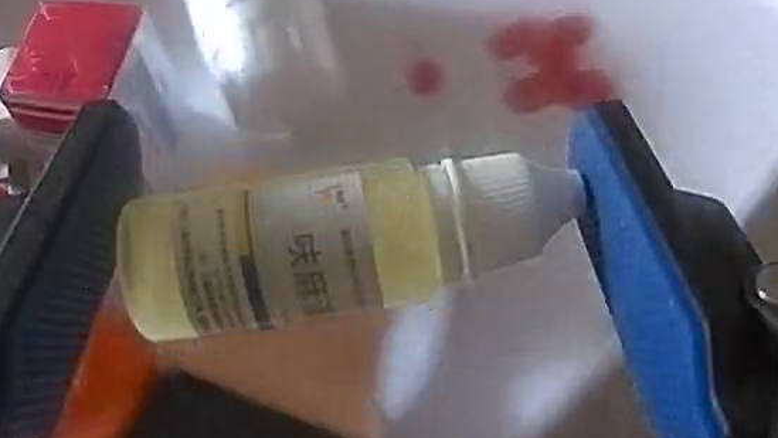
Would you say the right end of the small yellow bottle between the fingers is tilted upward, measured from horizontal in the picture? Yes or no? Yes.
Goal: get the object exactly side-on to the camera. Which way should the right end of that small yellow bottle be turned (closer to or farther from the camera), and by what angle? Turn it closer to the camera by 1°.
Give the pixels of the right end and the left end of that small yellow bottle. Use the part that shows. [581, 189] and [120, 285]
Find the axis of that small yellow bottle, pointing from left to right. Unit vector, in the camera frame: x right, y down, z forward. (0.97, -0.22, 0.07)
